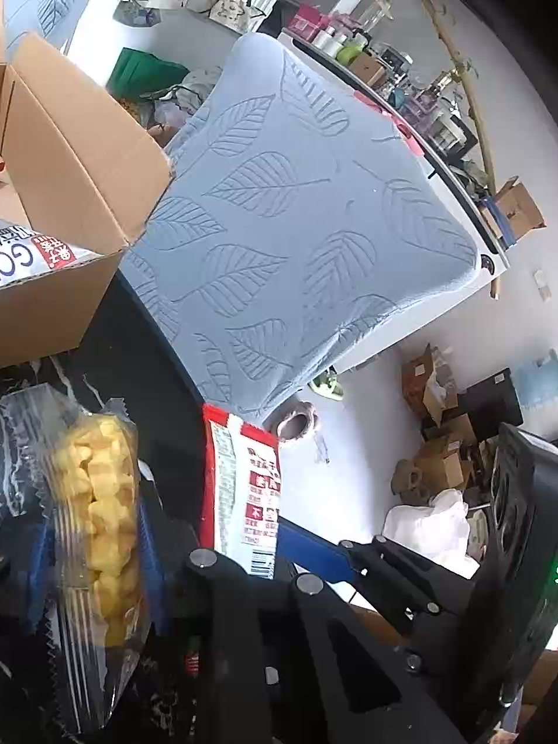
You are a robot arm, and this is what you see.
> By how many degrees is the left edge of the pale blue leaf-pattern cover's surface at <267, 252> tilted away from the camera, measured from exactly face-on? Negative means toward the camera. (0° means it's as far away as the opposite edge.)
6
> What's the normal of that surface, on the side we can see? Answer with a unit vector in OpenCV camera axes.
(-0.09, 0.23, -0.97)
